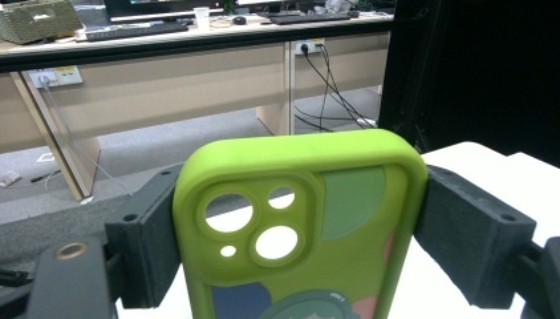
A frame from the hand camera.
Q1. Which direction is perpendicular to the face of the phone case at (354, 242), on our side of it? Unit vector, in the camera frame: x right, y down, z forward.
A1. (0.19, 0.41, -0.89)

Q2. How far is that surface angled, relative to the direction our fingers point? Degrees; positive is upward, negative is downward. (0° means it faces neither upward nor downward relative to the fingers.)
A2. -7

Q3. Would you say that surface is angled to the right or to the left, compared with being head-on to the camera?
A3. to the right

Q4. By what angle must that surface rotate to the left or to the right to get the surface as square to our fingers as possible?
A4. turn it 11 degrees to the left

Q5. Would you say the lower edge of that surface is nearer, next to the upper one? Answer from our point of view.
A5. no

